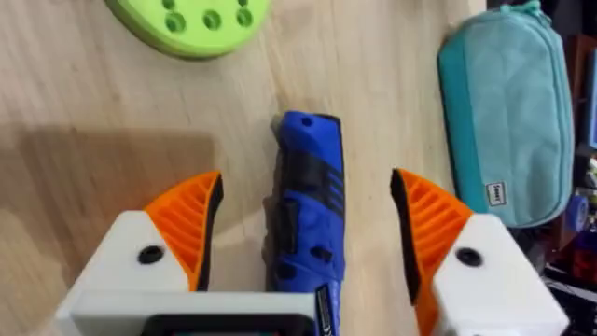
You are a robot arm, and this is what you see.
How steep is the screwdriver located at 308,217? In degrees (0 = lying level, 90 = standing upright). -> 6°
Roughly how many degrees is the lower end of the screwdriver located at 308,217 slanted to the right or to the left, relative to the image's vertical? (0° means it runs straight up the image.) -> to the left by 2°
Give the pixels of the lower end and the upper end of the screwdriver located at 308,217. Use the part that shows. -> 305,334 and 311,111
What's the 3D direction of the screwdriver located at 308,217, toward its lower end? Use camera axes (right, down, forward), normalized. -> [-0.03, 1.00, 0.00]
